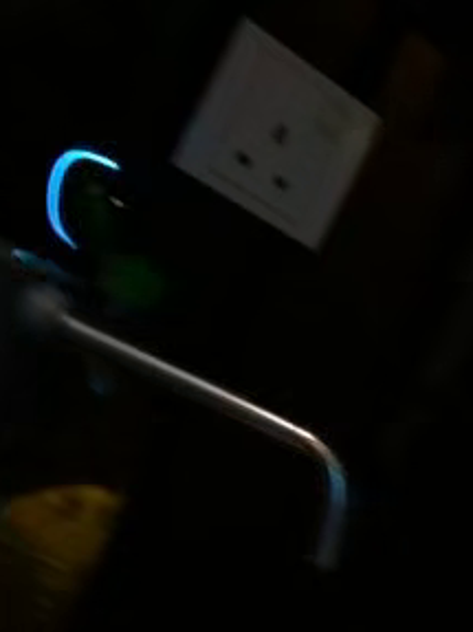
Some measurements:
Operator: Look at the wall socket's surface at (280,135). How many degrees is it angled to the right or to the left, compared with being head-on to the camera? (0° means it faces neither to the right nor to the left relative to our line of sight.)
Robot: Right by 16°.
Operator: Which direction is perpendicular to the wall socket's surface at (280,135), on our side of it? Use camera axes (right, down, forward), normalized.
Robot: (0.22, 0.10, -0.97)
